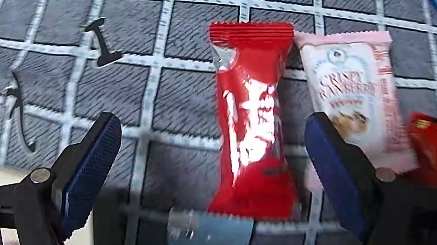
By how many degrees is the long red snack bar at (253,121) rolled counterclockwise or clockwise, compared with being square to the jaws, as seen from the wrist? 2 degrees CCW
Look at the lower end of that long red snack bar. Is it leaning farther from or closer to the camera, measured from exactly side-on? closer
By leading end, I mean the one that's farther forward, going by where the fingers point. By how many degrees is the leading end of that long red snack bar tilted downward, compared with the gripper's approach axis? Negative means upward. -50
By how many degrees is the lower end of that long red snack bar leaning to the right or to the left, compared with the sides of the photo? 3 degrees right
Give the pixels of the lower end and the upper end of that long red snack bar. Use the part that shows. (256,222) and (246,20)
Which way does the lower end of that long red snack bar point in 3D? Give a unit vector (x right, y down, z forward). x=0.03, y=0.99, z=-0.15
